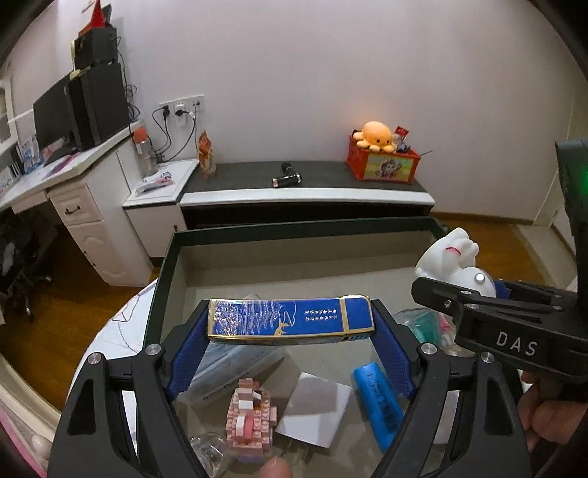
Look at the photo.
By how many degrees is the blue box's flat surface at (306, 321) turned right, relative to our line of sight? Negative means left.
3
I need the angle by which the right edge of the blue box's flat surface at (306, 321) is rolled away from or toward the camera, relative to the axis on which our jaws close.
2° toward.
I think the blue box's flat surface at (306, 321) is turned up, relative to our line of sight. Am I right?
Yes.
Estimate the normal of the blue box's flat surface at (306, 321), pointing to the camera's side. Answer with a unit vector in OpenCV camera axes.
x=-0.01, y=-0.65, z=-0.76
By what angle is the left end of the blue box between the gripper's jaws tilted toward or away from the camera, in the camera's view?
0°.
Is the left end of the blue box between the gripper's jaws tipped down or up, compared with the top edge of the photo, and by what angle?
2° down.
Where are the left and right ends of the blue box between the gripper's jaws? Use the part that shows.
(207, 321) and (373, 317)
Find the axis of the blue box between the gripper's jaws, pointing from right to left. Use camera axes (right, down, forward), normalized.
x=-1.00, y=0.03, z=-0.02
